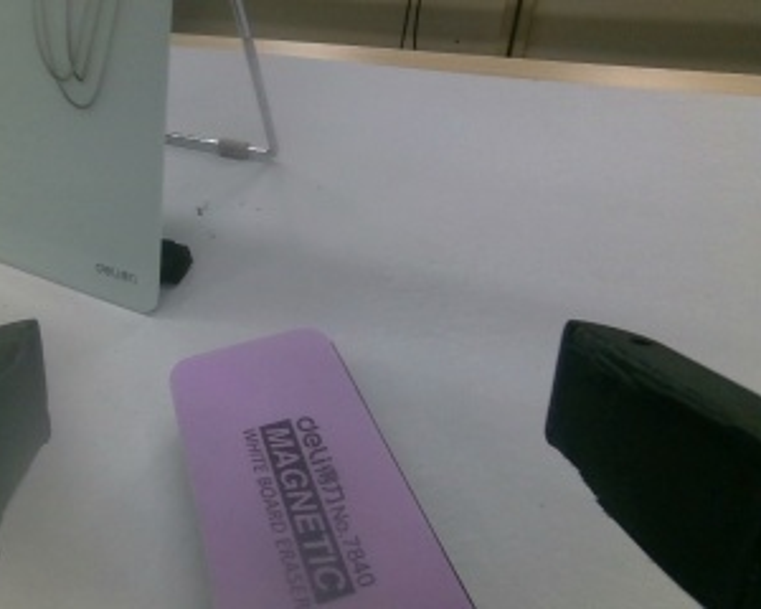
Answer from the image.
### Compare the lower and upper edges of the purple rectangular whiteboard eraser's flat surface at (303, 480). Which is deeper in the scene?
Upper

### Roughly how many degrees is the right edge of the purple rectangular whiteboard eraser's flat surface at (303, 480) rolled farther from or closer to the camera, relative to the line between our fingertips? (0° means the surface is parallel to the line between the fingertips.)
7 degrees closer

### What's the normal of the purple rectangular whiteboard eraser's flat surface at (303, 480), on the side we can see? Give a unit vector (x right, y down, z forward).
x=0.05, y=-0.73, z=-0.68

